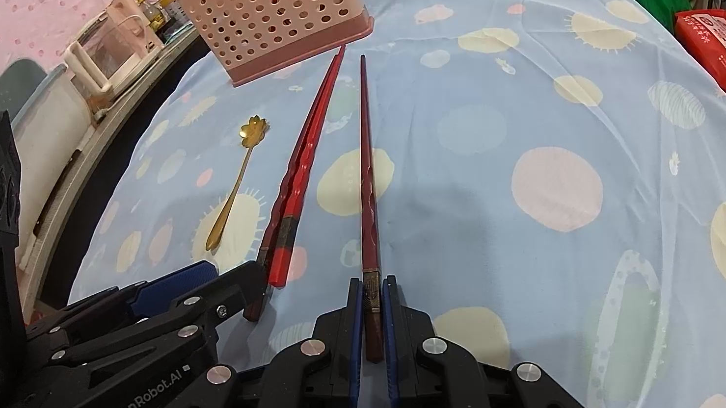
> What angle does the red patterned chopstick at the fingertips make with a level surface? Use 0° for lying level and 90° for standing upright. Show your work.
Ends: upper (363, 55); lower (374, 362)
Axis, lower to upper (right, down, forward): x=-0.02, y=-0.80, z=0.61
Up: x=-0.35, y=-0.54, z=-0.76
Result: 1°
